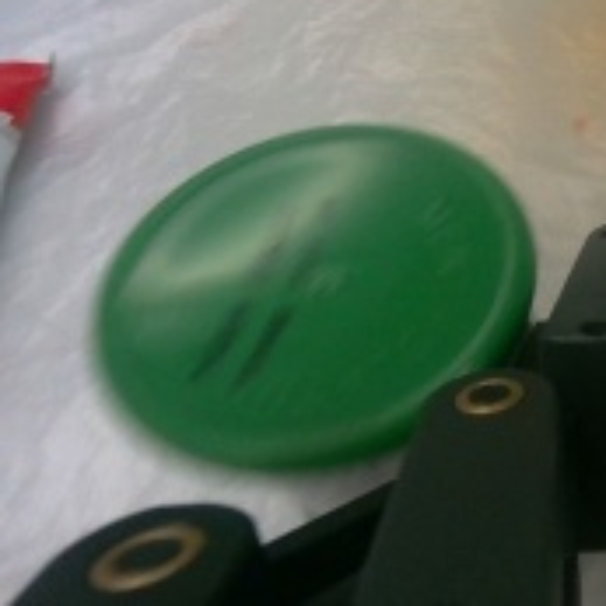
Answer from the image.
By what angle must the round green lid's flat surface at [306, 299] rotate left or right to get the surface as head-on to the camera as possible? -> turn it right by 20°
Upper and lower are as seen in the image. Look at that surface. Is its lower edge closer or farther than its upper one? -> closer
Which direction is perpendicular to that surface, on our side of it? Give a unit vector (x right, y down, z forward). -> x=-0.31, y=-0.46, z=-0.83
